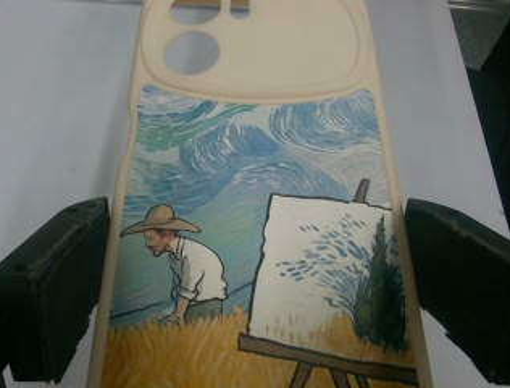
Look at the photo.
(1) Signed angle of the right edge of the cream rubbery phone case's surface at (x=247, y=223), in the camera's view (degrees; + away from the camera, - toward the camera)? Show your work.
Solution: Normal (right, down, forward): x=0.09, y=-0.37, z=-0.93
Result: 4
